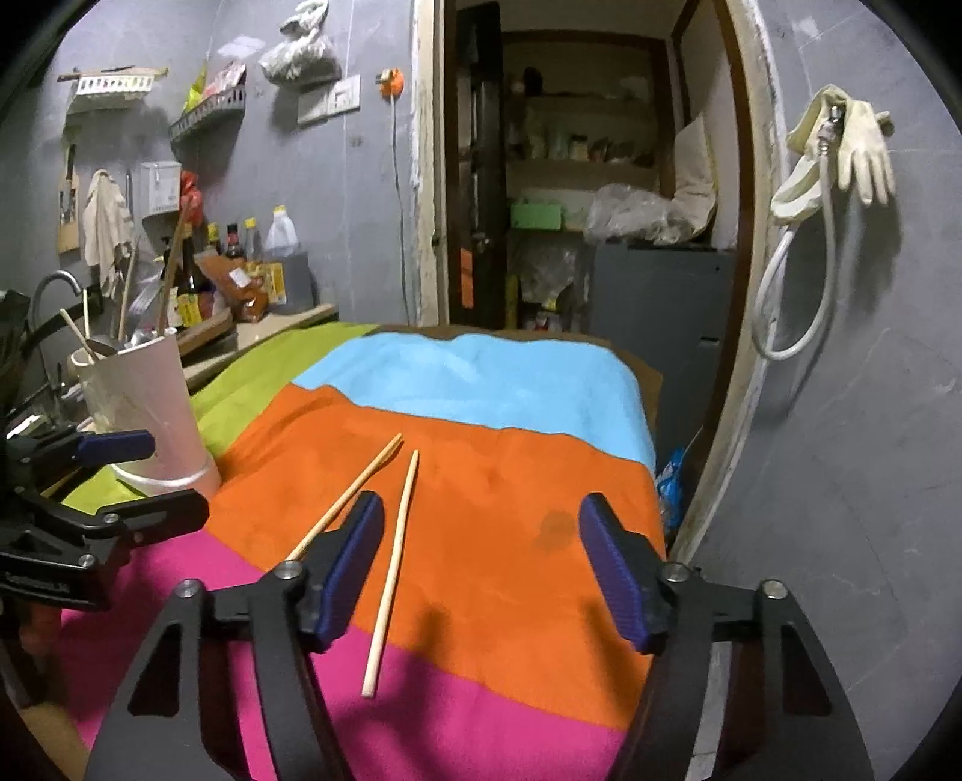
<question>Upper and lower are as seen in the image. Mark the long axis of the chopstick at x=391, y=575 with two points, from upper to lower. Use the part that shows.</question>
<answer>x=417, y=450 and x=370, y=698</answer>
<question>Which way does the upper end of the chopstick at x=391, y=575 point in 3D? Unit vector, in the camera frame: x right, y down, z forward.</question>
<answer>(-0.02, -0.40, 0.92)</answer>
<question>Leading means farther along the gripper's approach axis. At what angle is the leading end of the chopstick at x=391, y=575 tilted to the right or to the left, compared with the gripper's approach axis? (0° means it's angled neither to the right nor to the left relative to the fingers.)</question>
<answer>1 deg left</answer>
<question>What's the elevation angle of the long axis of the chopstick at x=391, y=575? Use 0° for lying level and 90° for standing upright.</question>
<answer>2 deg</answer>
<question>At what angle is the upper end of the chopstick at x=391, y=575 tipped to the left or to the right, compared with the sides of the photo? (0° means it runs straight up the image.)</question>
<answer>11 deg right</answer>
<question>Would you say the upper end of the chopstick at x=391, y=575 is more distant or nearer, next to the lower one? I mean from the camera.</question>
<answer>more distant</answer>
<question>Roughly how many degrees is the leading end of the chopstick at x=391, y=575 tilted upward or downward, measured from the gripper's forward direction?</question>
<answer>10 deg up</answer>
